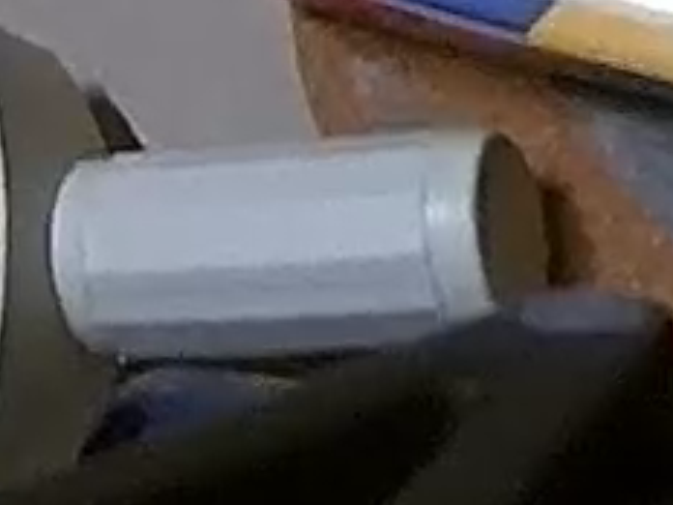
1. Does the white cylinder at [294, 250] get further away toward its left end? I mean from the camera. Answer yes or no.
yes
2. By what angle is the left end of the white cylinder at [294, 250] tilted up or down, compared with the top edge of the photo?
4° down
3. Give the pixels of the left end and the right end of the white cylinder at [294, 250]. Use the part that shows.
[51, 265] and [539, 230]
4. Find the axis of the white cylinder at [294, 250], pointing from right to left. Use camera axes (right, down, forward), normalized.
(-0.90, 0.09, 0.43)
